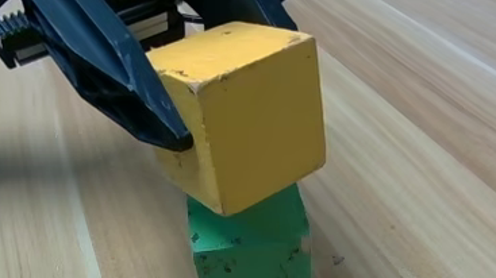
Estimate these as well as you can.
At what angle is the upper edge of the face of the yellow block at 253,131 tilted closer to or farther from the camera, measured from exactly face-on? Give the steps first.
Normal (right, down, forward): (0.51, 0.25, -0.83)
Result: 16° closer
